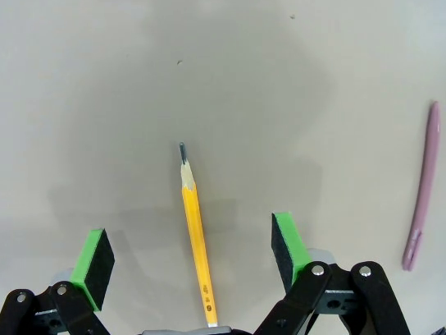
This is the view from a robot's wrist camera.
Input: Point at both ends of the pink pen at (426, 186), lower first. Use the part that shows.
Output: (405, 270) and (434, 101)
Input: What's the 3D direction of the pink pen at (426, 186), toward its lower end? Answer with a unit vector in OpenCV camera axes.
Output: x=0.16, y=0.89, z=0.43
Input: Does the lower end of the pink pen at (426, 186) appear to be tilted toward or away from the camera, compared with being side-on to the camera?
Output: away
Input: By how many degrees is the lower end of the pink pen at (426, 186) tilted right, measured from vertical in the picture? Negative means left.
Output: -10
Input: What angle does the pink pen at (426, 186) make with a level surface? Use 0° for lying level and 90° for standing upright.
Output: 2 deg
